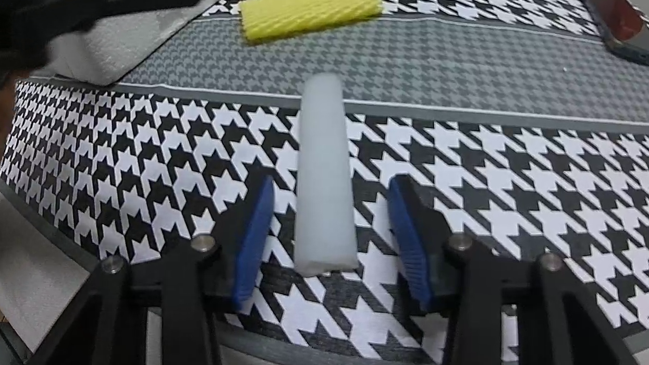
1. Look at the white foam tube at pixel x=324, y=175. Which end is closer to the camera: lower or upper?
Lower.
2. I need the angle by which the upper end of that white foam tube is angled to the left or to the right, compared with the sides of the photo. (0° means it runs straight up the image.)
1 deg left.
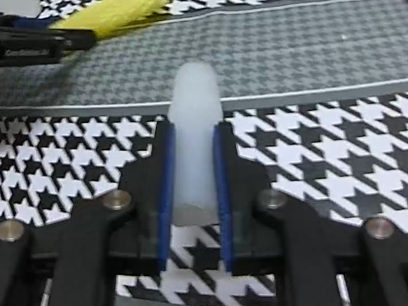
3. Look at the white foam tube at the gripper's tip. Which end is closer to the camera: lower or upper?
Lower.
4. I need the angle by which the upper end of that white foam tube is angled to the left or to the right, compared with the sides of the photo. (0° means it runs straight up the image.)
2 deg right.
